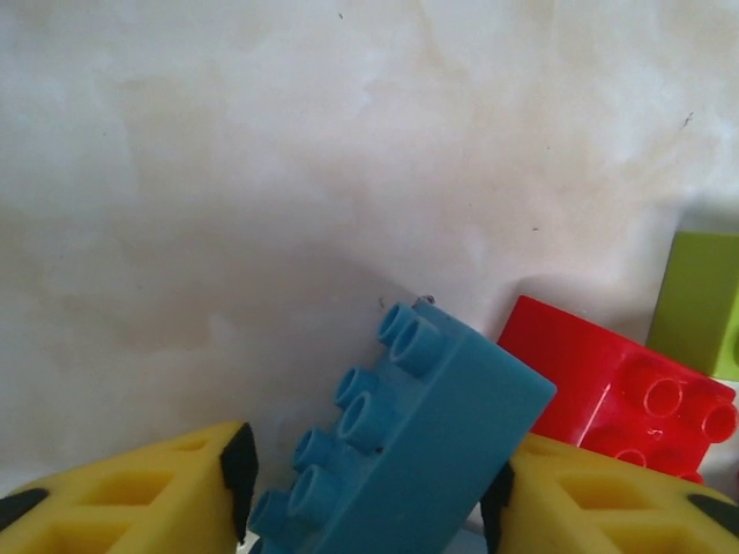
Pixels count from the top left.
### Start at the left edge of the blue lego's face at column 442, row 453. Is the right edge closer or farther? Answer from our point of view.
Farther

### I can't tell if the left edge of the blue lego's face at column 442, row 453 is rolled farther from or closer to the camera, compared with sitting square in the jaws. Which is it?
Closer to the camera

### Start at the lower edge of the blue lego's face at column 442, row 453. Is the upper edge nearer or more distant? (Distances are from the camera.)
Nearer

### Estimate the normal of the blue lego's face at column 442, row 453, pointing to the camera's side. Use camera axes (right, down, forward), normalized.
[0.17, 0.13, -0.98]

